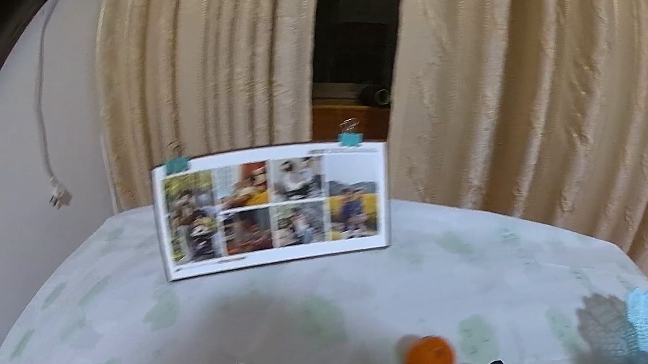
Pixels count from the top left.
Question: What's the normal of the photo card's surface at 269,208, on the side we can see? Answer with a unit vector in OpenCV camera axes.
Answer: (0.21, 0.00, -0.98)

